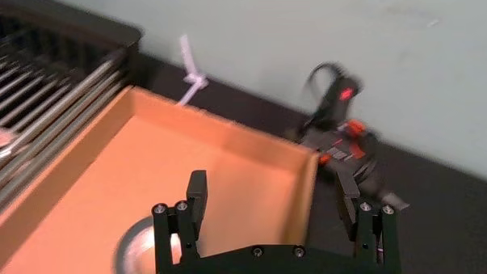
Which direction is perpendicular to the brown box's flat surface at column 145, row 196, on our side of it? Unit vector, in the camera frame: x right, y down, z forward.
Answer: x=0.15, y=-0.63, z=-0.76
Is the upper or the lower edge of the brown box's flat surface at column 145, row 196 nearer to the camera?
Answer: The lower edge.
